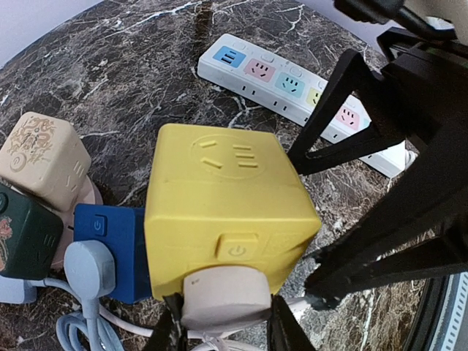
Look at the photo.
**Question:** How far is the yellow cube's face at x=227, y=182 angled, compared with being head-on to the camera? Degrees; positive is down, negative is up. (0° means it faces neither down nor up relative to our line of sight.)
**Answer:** -50

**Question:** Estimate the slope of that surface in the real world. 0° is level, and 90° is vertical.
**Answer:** 26 deg

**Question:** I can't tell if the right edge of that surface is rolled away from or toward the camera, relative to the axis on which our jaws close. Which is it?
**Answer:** away

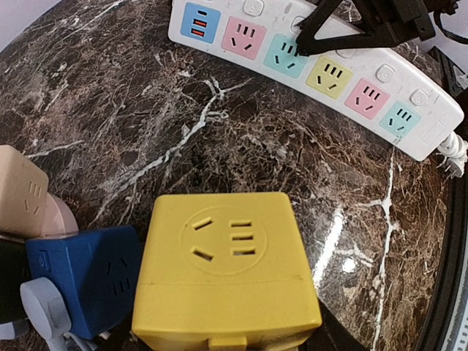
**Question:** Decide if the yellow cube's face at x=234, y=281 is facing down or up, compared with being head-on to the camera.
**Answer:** up

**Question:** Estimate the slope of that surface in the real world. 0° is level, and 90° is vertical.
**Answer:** 32 deg

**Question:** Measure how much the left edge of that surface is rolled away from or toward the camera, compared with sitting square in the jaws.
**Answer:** toward by 2 deg

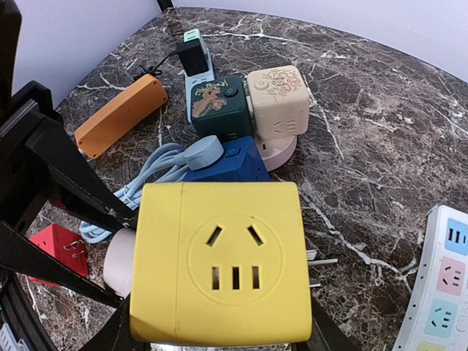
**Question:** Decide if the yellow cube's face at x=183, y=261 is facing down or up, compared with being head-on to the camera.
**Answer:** up

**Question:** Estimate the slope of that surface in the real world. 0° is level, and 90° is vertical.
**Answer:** 13 deg

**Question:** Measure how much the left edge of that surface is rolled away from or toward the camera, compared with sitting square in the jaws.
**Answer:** toward by 1 deg

